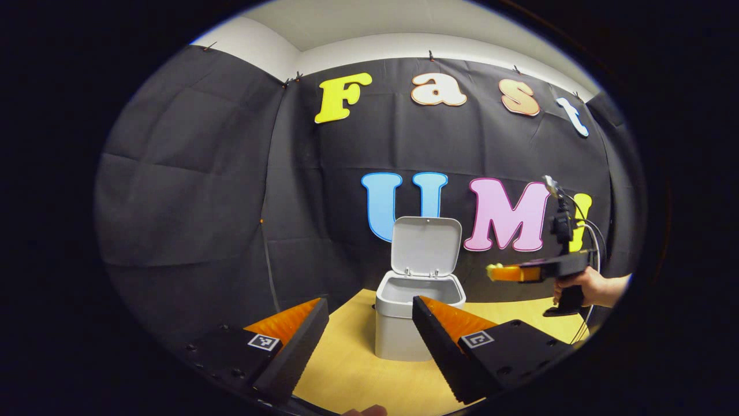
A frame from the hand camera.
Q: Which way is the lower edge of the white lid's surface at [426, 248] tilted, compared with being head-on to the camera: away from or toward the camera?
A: Away from the camera.
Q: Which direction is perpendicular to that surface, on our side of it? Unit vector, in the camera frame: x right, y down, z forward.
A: (-0.24, 0.15, -0.96)
